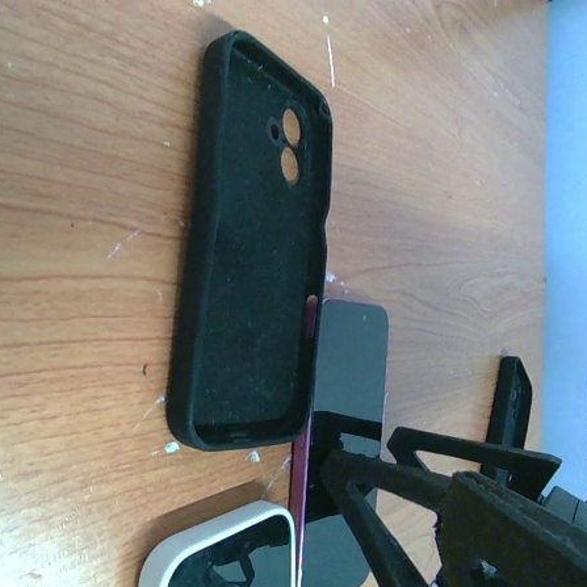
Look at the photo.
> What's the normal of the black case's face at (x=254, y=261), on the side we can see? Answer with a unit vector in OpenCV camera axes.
(0.84, 0.00, -0.54)
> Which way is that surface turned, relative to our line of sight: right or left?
Right
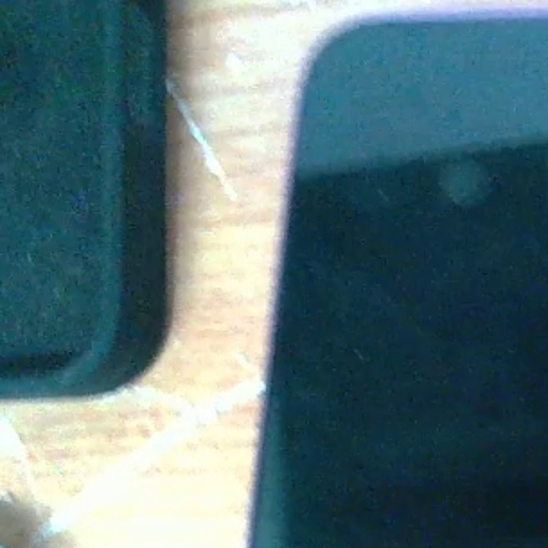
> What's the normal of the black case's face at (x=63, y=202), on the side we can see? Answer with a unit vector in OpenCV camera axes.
(-0.55, -0.24, -0.80)
